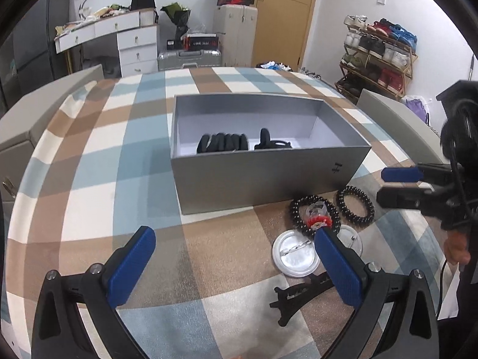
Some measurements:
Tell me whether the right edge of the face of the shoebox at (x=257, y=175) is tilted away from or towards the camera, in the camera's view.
away
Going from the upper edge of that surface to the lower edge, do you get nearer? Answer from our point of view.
no
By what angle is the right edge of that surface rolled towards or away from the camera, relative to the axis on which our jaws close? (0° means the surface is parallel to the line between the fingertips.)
away by 14°
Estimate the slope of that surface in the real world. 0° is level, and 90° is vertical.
89°
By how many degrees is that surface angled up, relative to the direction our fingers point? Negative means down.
-33
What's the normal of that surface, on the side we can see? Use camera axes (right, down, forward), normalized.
x=0.26, y=0.74, z=-0.62
